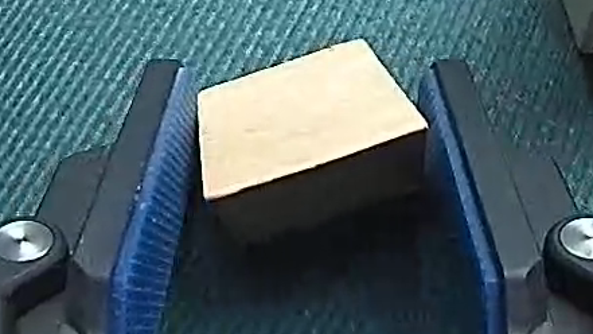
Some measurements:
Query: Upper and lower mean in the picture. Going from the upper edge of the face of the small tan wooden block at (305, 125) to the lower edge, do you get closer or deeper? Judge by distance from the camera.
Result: Closer
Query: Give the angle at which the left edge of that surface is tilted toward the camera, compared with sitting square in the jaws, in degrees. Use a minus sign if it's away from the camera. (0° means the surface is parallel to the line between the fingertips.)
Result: -11
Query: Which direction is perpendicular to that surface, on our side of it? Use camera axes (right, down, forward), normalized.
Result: x=-0.20, y=-0.63, z=-0.75
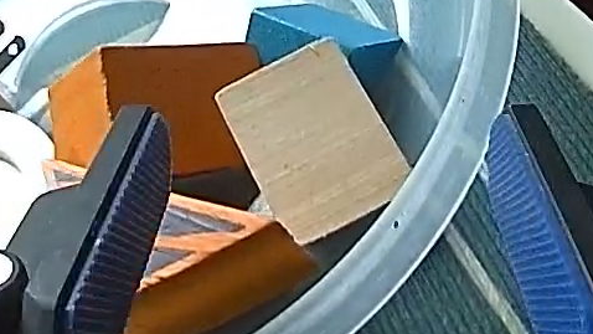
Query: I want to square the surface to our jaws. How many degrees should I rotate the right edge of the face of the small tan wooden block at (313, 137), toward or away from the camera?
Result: Turn it 3° away from the camera
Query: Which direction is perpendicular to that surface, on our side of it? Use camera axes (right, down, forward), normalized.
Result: x=-0.10, y=-0.24, z=-0.96
